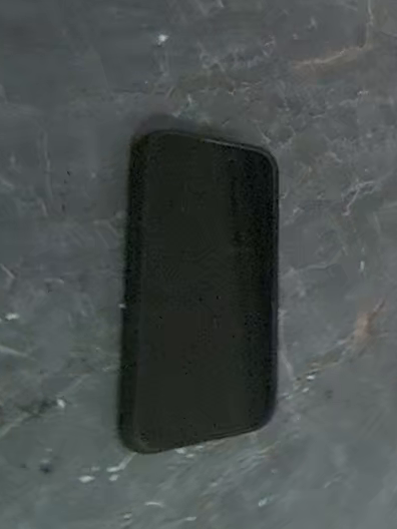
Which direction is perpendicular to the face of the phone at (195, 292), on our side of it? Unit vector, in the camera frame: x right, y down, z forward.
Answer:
[0.60, -0.13, -0.79]
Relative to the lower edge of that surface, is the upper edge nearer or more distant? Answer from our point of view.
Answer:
More distant
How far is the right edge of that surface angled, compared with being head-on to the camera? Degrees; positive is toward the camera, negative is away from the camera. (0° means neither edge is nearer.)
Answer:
-37
